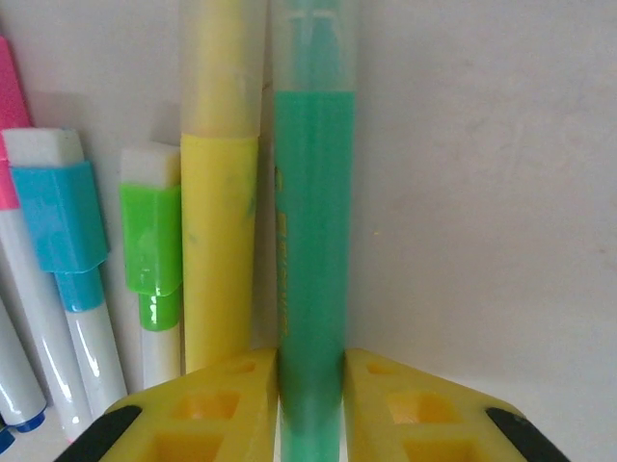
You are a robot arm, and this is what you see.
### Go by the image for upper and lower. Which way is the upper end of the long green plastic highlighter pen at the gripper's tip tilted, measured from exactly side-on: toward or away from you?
toward me

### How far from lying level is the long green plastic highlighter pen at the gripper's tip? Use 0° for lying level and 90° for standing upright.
2°

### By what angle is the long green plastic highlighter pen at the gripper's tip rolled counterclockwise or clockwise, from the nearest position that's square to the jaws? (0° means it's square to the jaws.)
0°

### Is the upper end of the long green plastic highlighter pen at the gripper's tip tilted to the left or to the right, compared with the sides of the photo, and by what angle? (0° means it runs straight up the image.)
0°

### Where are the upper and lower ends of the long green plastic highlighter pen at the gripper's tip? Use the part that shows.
(315,0) and (312,461)

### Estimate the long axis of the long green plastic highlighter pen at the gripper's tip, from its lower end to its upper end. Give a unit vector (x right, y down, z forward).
x=0.00, y=-0.95, z=-0.31

